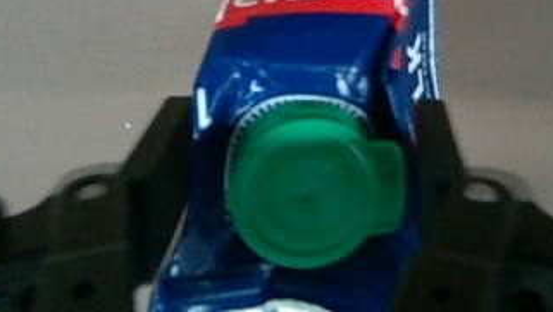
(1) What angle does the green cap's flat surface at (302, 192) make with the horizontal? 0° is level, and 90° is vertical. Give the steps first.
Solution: Normal (right, down, forward): (-0.11, 0.38, -0.92)
Up: (-0.12, 0.53, -0.84)
Result: 10°
